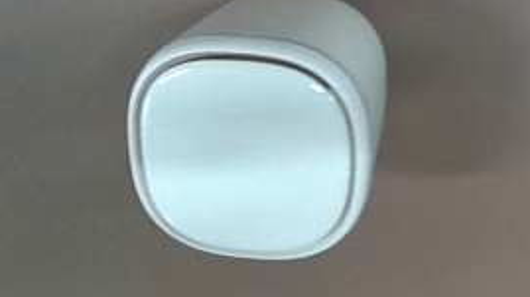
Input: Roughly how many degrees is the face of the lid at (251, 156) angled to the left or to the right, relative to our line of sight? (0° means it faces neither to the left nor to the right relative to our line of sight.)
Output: 18° to the left
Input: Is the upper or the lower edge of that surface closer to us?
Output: The upper edge
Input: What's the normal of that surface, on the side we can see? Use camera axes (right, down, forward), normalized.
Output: [-0.26, 0.44, -0.86]
